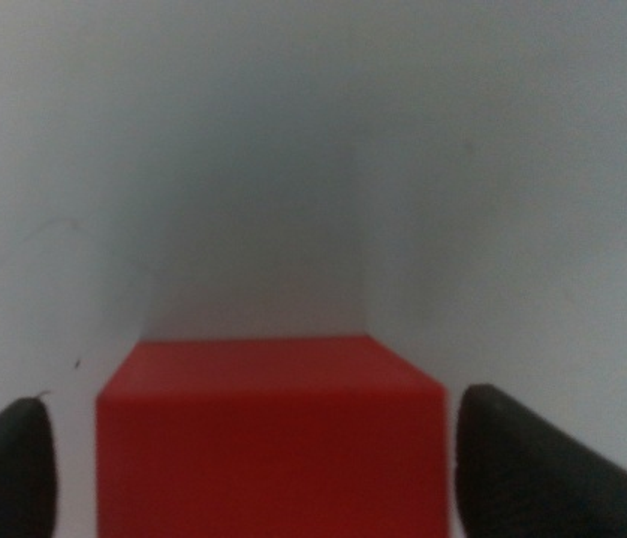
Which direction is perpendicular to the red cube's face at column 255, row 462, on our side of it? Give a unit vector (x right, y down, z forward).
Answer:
(0.15, -0.07, -0.99)
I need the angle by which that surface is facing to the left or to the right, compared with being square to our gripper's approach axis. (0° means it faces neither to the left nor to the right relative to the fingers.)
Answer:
Right by 3 deg.
